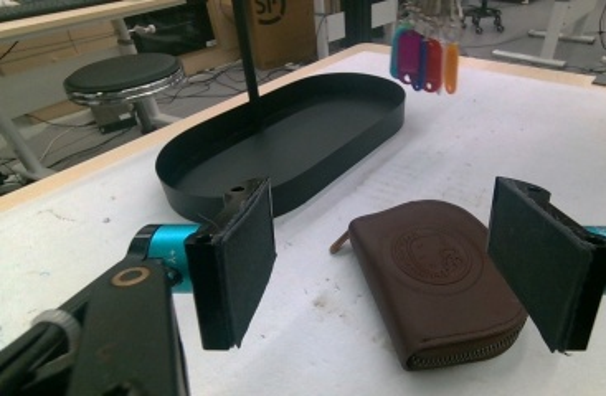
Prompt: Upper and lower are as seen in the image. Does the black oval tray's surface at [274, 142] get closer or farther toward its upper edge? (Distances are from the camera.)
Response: Farther

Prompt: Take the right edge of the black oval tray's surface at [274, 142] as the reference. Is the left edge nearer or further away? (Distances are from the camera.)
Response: Further away

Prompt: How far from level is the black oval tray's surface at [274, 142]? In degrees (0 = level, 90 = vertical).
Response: 2°

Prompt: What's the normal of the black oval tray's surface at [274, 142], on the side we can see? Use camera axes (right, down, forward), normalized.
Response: (-0.11, -0.78, -0.62)

